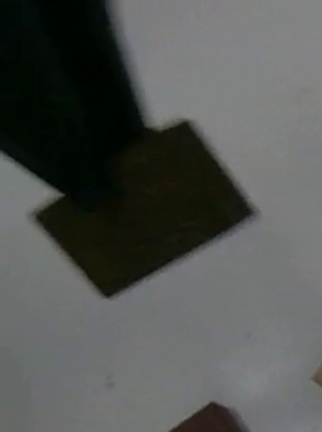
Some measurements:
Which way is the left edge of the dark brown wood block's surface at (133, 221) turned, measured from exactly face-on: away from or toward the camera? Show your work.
Normal (right, down, forward): x=-0.60, y=0.30, z=-0.74
Result: away from the camera
